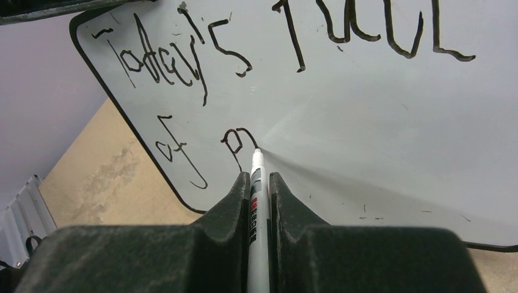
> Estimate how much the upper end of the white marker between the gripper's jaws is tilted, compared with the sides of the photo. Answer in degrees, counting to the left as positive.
0
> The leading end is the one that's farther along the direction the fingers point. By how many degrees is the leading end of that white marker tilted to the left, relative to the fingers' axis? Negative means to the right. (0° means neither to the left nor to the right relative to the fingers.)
1
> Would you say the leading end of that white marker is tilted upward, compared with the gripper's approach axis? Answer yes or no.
No
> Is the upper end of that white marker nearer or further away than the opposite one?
Further away
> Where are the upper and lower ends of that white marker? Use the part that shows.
column 258, row 149 and column 258, row 292
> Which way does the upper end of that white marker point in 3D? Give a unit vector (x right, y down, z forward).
[0.00, -0.33, 0.94]
